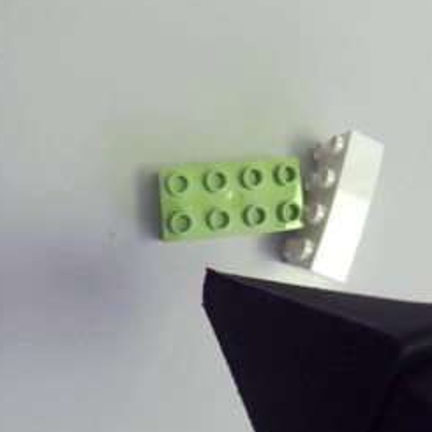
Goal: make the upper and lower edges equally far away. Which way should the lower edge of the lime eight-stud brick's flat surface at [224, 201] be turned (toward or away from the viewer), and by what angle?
turn it 5° away from the viewer
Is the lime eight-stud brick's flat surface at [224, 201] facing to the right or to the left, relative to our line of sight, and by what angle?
12° to the right
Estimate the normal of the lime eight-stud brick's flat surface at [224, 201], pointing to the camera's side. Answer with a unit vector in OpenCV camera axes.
x=0.19, y=-0.04, z=-0.98
